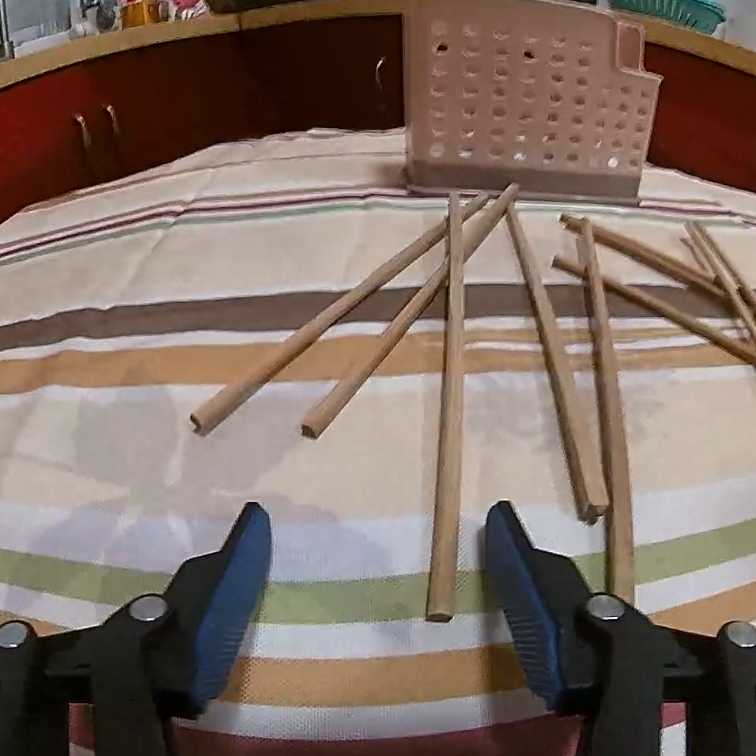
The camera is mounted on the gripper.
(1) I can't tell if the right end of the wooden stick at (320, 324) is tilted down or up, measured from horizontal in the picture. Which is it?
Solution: up
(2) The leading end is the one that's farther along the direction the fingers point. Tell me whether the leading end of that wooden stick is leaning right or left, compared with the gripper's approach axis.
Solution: right
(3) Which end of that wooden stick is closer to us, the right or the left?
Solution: the left end
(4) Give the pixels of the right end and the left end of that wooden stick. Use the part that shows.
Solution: (450, 223) and (195, 430)
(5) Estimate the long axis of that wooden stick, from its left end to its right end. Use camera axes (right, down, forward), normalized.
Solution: x=0.53, y=-0.56, z=0.63
